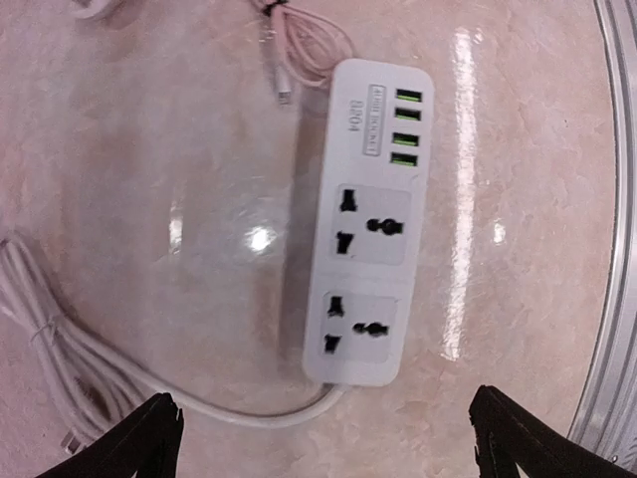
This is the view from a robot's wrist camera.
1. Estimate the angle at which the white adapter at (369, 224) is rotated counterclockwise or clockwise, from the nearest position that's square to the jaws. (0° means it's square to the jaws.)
10 degrees clockwise.
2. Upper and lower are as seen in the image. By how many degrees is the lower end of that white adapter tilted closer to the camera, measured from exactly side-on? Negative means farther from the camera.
-1
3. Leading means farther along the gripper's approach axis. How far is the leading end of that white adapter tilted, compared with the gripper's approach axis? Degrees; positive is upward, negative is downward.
68
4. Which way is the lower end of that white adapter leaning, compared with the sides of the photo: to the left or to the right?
To the left.
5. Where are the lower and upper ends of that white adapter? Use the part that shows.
(341, 384) and (390, 62)
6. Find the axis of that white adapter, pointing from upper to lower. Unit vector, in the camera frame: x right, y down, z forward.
x=-0.15, y=0.99, z=0.07
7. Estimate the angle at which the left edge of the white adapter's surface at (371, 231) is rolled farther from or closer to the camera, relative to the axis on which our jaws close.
1 degree farther from the camera.
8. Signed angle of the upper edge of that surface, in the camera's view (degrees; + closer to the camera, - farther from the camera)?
3
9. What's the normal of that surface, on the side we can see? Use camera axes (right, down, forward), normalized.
x=-0.02, y=0.07, z=-1.00
